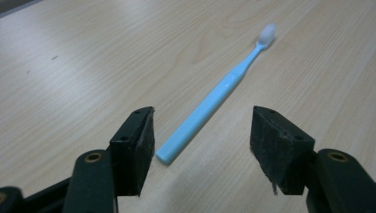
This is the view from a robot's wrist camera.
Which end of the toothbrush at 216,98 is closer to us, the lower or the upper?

the lower end

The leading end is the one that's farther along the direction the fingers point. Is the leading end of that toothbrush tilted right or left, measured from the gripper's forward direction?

right

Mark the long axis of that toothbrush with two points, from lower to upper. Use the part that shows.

160,161 and 277,27

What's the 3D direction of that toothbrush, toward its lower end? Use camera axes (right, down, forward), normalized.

x=-0.63, y=0.67, z=-0.40

